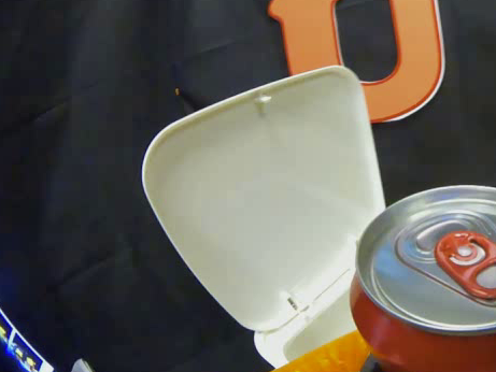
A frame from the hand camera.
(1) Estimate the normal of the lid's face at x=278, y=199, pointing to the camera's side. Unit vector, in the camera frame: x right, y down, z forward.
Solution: (0.50, 0.18, -0.85)
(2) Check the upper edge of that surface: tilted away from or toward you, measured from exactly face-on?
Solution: toward
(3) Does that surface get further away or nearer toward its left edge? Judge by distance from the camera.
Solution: nearer
